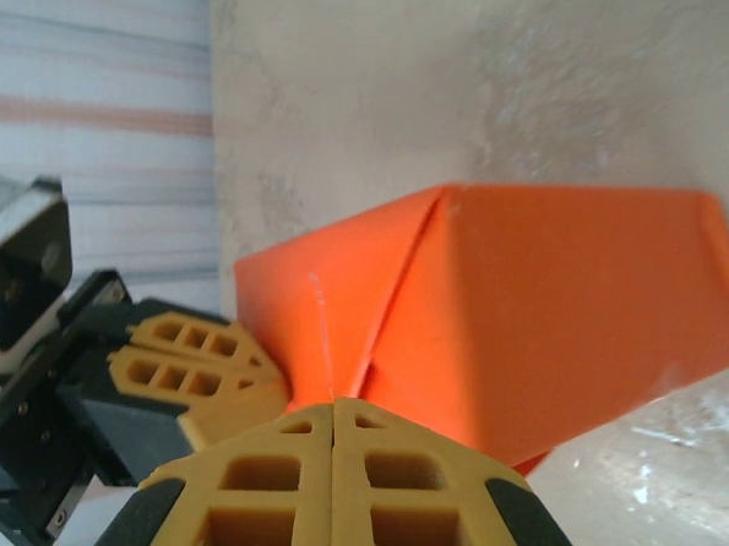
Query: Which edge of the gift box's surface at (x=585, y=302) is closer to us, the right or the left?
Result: The left edge.
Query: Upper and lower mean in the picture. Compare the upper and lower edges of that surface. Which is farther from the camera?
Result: The upper edge.
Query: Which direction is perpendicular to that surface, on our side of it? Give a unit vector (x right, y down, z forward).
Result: [0.55, -0.13, -0.82]
